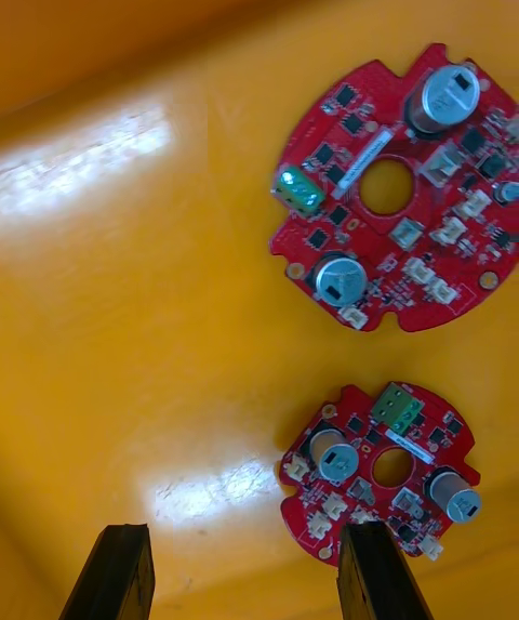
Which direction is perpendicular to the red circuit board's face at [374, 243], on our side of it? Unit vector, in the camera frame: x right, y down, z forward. (-0.05, 0.20, -0.98)
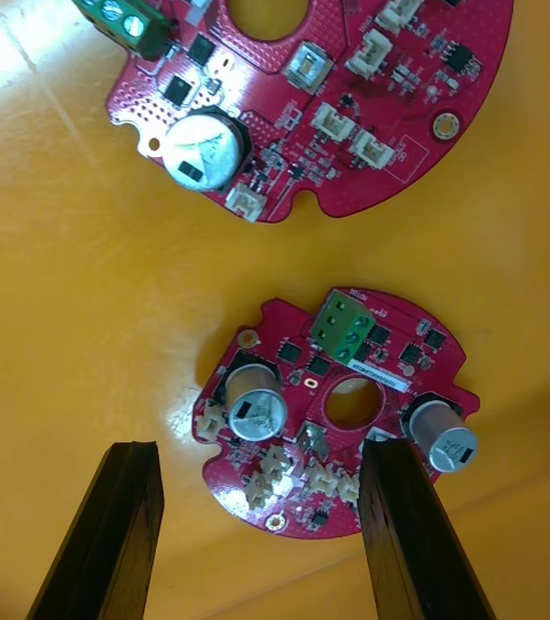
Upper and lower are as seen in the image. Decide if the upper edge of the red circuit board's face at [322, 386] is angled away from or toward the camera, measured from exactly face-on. toward
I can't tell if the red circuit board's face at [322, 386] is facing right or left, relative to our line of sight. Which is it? right
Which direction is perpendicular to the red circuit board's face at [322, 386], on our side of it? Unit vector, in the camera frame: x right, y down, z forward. (0.18, 0.36, -0.91)
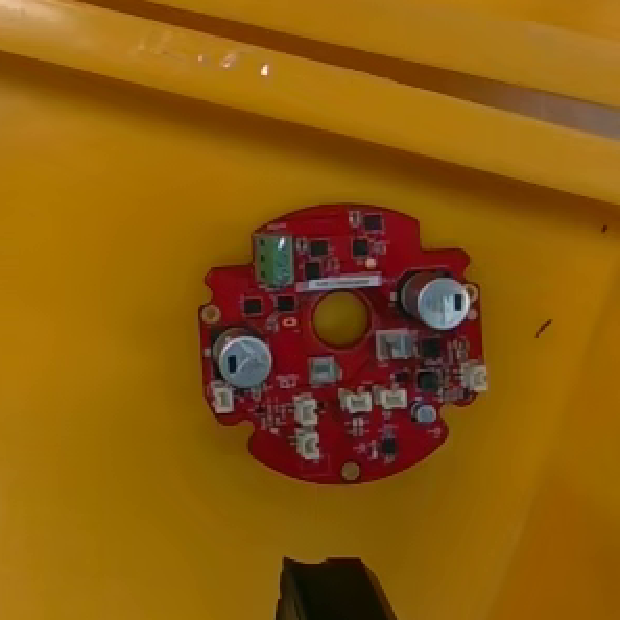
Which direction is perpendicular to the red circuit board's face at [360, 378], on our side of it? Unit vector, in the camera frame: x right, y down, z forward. (0.24, 0.15, -0.96)
